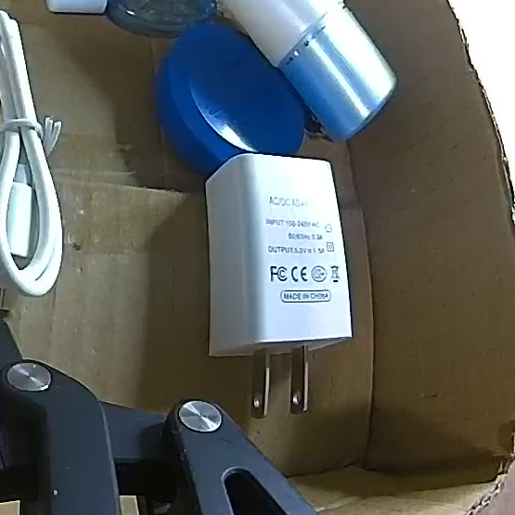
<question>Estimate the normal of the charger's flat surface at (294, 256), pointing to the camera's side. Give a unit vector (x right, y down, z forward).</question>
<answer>[0.52, -0.28, -0.80]</answer>
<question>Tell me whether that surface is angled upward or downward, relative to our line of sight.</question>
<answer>Upward.</answer>
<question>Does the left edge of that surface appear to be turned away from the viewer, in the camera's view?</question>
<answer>No.</answer>
